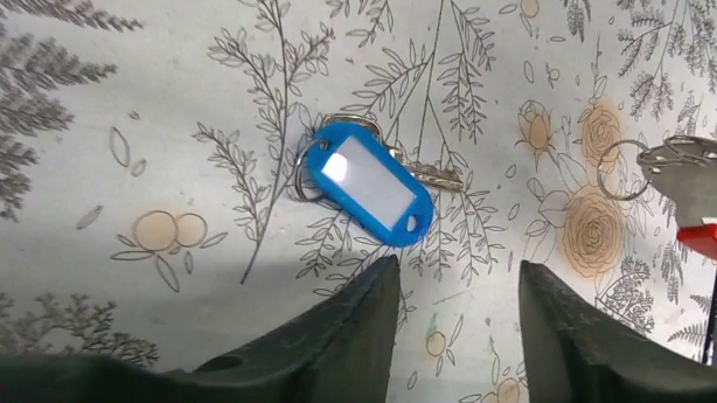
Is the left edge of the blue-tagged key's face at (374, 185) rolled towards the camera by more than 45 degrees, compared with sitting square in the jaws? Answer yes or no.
No

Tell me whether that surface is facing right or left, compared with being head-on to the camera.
Right

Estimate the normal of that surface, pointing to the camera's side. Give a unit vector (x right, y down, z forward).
(0.41, 0.03, -0.91)

